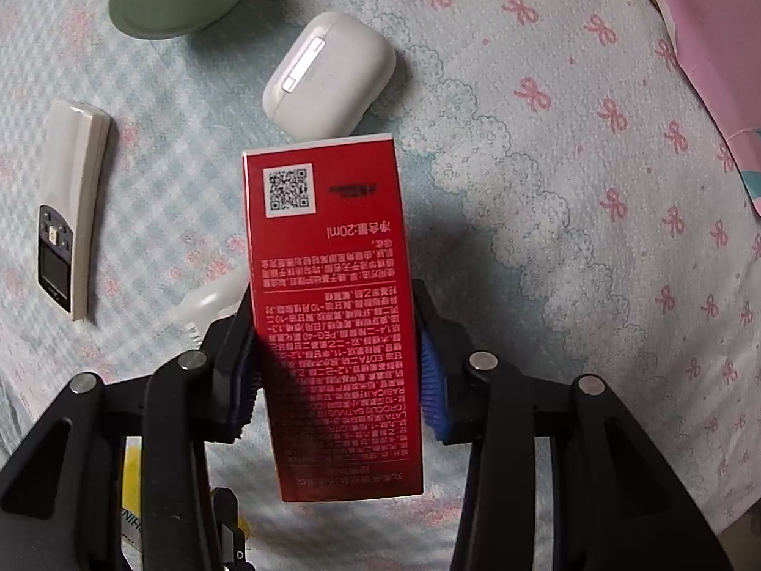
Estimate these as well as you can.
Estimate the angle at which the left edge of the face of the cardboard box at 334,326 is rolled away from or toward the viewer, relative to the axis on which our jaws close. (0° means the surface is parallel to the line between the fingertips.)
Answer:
5° away.
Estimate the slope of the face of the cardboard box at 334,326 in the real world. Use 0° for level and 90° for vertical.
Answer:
18°.
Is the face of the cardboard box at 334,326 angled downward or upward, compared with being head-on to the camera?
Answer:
Down.
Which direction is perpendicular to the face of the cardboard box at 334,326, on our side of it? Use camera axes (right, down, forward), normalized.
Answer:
(0.04, 0.10, -0.99)
